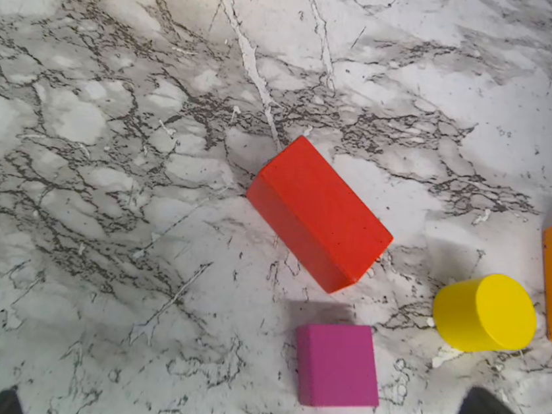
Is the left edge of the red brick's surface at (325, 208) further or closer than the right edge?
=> closer
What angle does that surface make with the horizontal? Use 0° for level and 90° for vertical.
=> 1°
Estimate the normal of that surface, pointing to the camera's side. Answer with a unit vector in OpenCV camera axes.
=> x=0.28, y=-0.31, z=-0.91
